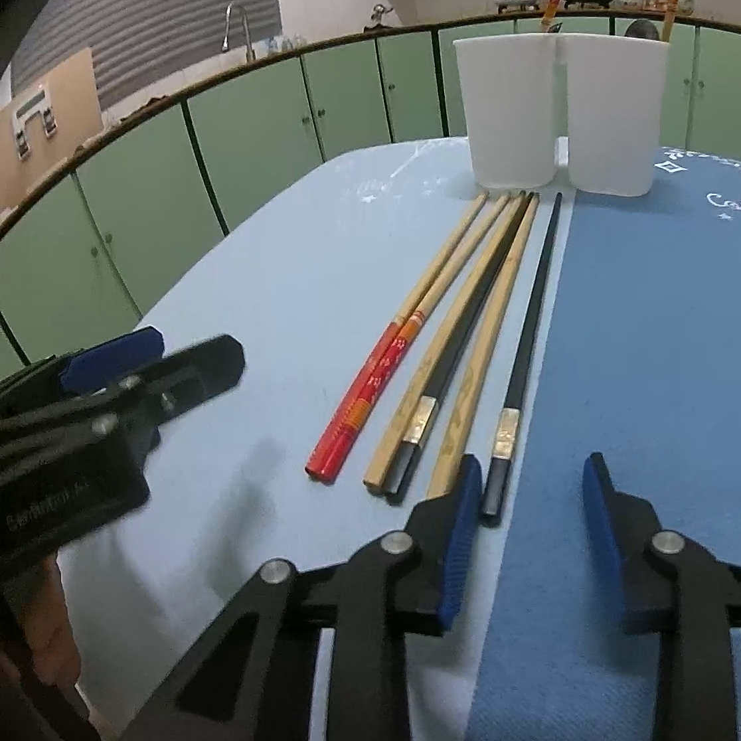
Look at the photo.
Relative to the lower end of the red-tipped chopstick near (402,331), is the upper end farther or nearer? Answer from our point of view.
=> Farther
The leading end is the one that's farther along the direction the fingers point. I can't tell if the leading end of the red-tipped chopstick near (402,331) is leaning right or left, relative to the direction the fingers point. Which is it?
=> Right
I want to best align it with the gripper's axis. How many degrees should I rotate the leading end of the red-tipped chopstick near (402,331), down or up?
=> Turn it down by 31 degrees
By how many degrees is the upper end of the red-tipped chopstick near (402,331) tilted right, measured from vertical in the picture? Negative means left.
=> 33
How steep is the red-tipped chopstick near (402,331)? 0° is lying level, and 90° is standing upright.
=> 1 degree
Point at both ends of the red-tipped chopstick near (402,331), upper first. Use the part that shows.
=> (502,192) and (315,479)
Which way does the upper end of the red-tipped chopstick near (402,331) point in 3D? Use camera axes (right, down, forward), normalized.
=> (0.46, -0.71, 0.53)
